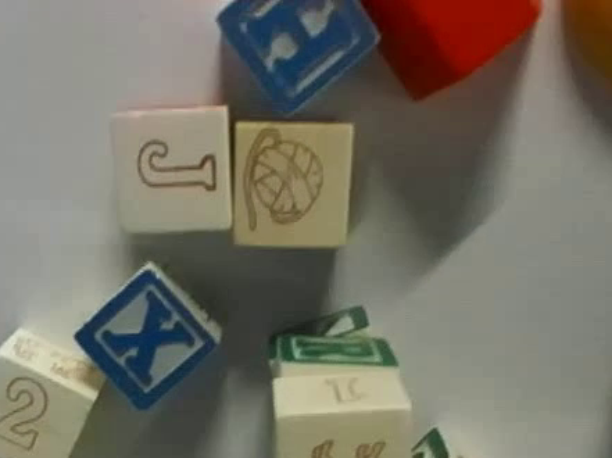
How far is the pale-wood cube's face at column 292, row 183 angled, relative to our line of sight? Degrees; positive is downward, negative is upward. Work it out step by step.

Normal (right, down, forward): (0.06, 0.16, -0.99)
Result: 7

